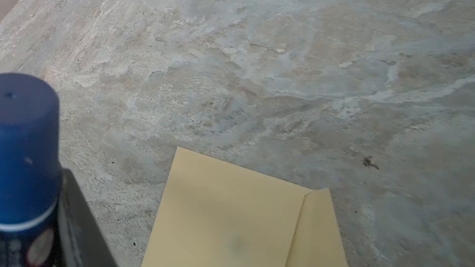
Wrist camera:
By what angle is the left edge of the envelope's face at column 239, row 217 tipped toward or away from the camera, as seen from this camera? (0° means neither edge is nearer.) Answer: away by 3 deg
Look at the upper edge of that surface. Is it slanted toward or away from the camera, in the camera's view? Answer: away
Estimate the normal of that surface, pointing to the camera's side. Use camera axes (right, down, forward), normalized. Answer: (-0.06, -0.52, -0.85)
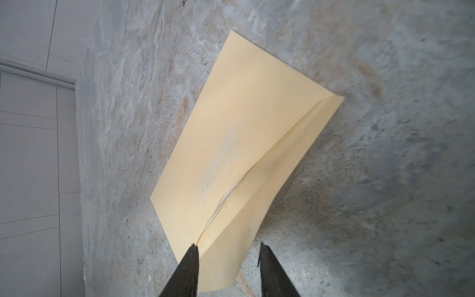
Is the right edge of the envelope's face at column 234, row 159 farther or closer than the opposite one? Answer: closer
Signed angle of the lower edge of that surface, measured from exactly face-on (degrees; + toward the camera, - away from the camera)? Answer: 2
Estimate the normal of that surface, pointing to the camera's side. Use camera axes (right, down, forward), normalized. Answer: (-0.59, -0.08, -0.81)
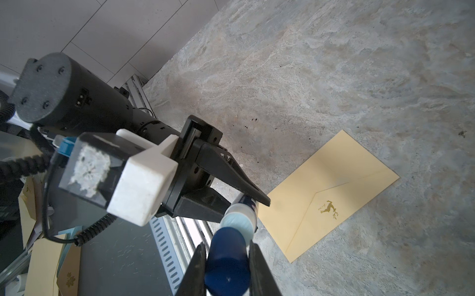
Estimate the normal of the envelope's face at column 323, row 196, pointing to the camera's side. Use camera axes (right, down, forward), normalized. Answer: (-0.31, -0.30, -0.90)
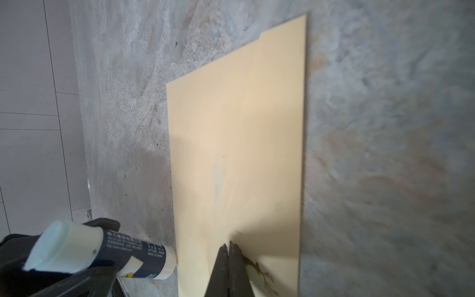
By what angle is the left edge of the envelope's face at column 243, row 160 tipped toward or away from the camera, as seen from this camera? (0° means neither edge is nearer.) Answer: away by 38 deg
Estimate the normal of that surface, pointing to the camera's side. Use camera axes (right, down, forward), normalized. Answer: (-0.64, 0.05, -0.77)
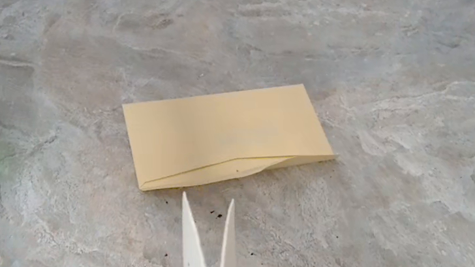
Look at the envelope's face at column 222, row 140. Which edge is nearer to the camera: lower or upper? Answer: lower
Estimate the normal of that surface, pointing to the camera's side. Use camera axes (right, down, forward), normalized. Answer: (0.15, -0.68, -0.72)
